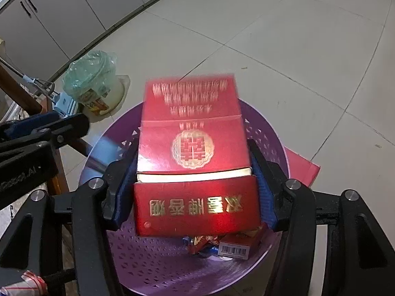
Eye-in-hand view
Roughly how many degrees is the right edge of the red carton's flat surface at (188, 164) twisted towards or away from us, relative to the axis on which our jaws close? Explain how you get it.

Normal (right, down, forward): [0.01, -0.36, -0.93]
Line between the fingertips: [1.00, 0.00, 0.02]
Result: Towards us by 1 degree.

